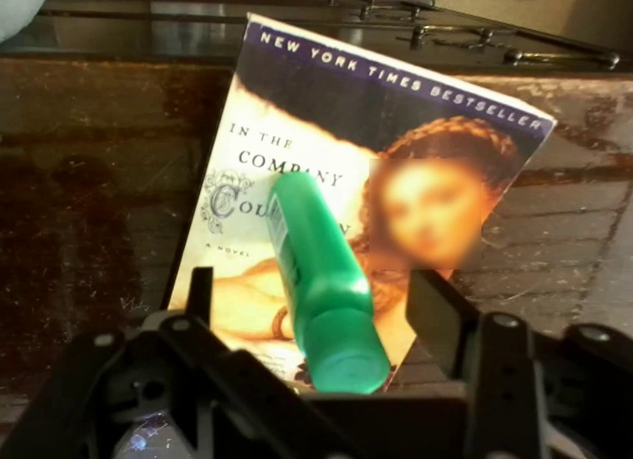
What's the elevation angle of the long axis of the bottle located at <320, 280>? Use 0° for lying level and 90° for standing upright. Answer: 82 degrees.
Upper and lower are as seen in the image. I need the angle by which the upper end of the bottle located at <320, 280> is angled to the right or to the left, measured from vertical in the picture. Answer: 18 degrees left.
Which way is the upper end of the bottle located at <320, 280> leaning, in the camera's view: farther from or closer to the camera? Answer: Farther.
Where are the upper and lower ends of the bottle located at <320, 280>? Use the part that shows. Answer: <285, 172> and <358, 397>
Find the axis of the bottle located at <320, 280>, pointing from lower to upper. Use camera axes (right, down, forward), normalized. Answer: [-0.22, -0.62, 0.76]
